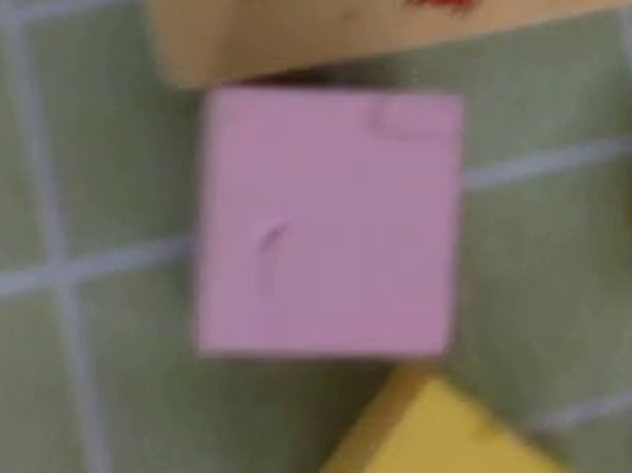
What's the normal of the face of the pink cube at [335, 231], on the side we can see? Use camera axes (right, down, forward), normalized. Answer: (0.06, -0.03, -1.00)
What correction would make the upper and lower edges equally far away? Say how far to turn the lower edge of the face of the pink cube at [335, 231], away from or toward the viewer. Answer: Turn it 2° away from the viewer
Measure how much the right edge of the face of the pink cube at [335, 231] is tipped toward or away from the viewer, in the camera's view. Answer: 4° away from the viewer
